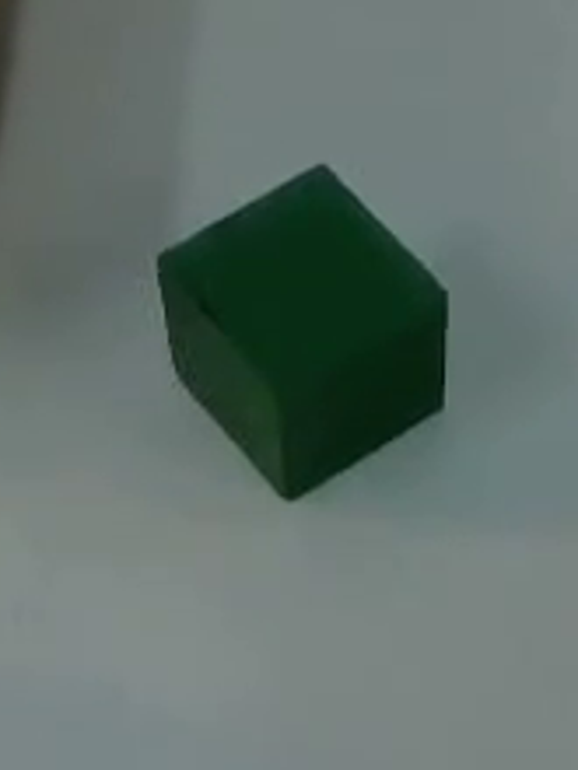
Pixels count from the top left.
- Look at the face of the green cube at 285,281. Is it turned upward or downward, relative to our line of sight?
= upward
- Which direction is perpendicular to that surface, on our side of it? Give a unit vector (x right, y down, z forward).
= [-0.03, -0.56, -0.83]
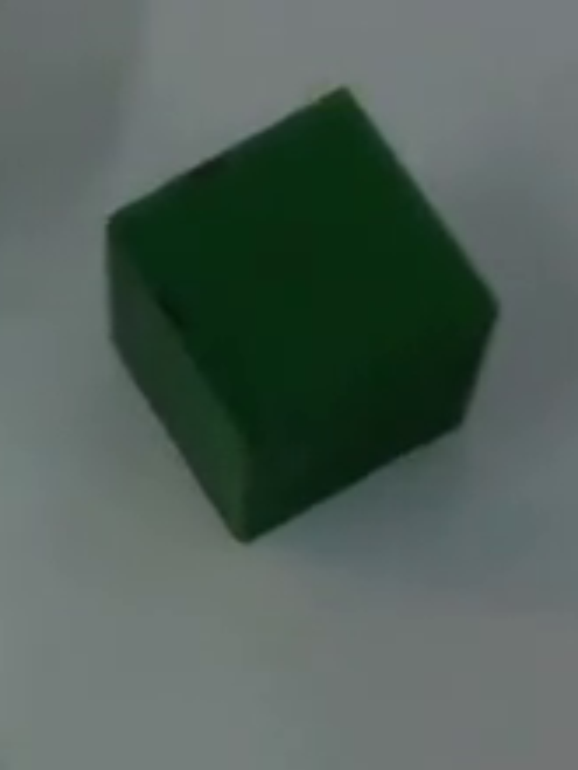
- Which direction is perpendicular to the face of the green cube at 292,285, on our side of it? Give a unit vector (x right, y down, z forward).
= [0.05, -0.41, -0.91]
